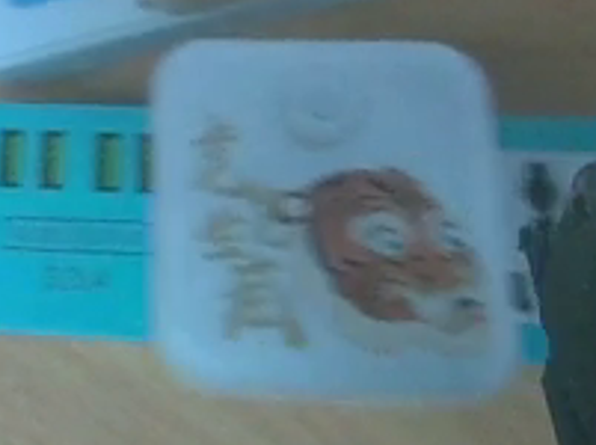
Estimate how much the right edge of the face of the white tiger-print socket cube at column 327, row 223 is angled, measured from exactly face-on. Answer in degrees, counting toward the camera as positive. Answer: -6
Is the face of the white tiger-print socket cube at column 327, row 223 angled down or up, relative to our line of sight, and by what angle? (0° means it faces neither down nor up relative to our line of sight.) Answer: Up by 10°.
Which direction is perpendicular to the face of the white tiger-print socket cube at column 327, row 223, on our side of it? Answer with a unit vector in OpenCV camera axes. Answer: (0.08, -0.17, -0.98)
